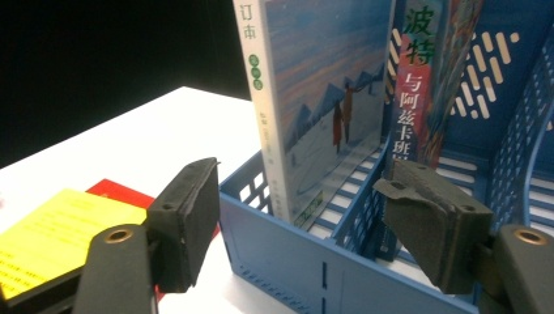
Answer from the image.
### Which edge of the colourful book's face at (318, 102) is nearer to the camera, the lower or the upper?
upper

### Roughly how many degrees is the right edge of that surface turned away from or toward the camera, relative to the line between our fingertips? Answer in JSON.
{"direction": "away", "degrees": 51}

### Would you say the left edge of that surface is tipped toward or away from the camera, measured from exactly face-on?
toward

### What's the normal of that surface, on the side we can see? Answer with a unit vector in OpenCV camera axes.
(0.78, 0.25, -0.57)

